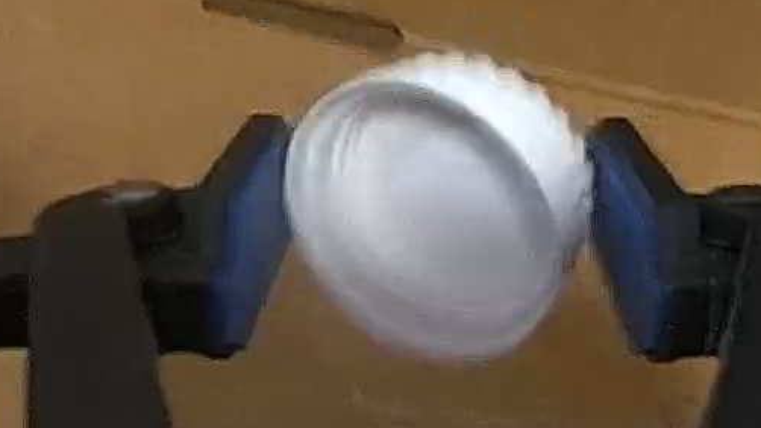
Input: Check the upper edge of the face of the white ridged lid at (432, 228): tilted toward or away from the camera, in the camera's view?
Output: toward the camera
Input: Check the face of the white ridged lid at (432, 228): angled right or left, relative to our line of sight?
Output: left
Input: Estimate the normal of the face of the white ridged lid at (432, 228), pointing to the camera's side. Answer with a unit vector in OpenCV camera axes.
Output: [-0.37, 0.26, -0.89]
